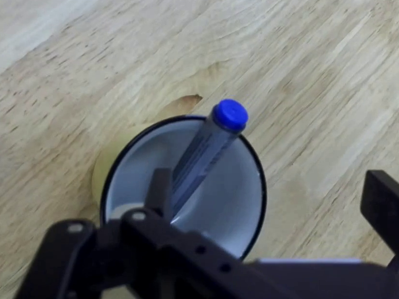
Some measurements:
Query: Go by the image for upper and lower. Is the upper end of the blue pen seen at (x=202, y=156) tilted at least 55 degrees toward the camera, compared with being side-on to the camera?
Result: No
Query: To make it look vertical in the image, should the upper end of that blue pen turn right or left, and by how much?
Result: Turn it left by 35 degrees
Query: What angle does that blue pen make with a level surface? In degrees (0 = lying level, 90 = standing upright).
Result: 41 degrees
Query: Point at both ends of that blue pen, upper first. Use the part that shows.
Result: (x=239, y=103) and (x=165, y=209)
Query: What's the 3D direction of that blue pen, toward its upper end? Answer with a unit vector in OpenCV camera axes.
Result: (0.45, -0.67, -0.58)
